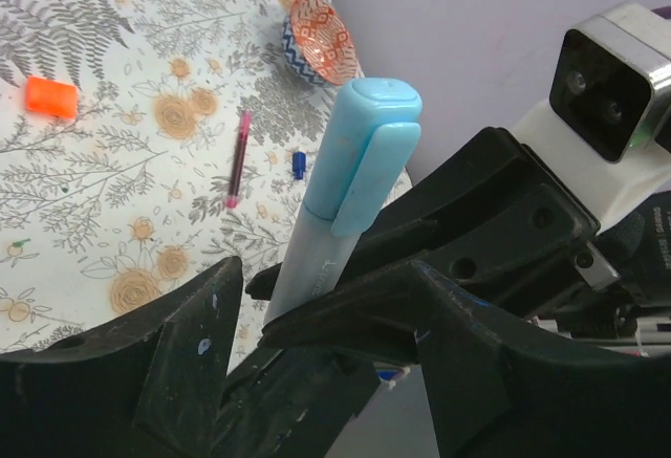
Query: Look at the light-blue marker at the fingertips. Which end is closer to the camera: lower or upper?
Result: Upper
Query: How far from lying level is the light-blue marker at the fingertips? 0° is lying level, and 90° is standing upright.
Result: 55 degrees
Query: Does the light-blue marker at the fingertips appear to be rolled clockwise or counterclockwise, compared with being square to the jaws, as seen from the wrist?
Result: Clockwise
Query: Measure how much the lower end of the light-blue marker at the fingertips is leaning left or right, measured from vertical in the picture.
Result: Left by 26 degrees
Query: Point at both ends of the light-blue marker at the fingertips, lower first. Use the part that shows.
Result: (278, 327) and (400, 80)
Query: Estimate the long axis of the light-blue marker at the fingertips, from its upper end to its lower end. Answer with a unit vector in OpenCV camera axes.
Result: [-0.33, 0.64, 0.70]
